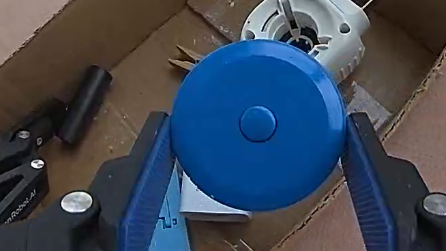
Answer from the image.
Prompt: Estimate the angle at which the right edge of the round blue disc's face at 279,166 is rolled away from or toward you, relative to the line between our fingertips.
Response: toward me by 3°

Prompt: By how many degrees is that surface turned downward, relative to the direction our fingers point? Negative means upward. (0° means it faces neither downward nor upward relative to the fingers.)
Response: -29

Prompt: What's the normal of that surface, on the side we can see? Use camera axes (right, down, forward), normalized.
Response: x=-0.13, y=0.02, z=-0.99

